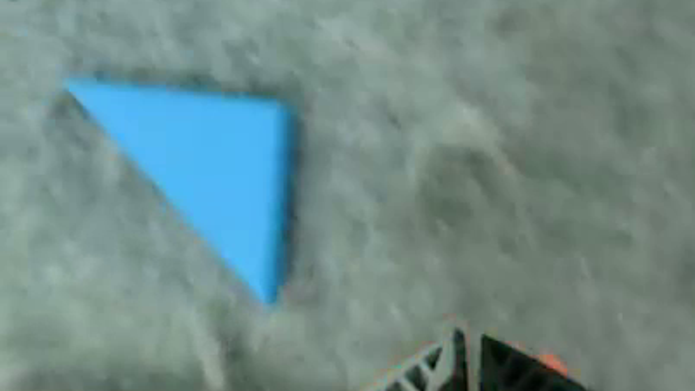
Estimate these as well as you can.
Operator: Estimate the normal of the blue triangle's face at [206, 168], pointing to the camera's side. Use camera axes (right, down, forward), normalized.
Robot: (-0.07, -0.02, -1.00)
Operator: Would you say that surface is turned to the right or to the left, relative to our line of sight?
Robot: left
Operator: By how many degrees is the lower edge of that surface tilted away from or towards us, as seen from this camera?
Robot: towards by 3°
